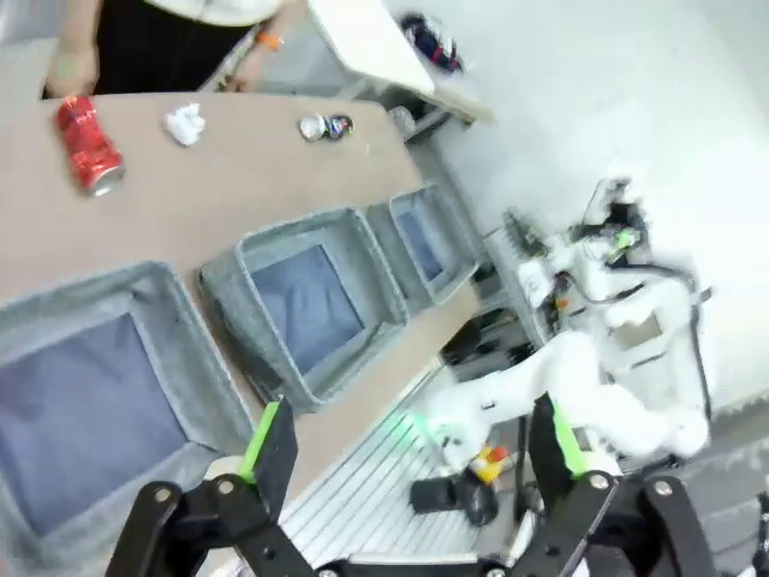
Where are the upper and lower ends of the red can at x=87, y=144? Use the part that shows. x=68, y=97 and x=109, y=190
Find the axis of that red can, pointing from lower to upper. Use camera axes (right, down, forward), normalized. (-0.49, -0.85, -0.20)
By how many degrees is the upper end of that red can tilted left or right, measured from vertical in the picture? left by 24 degrees
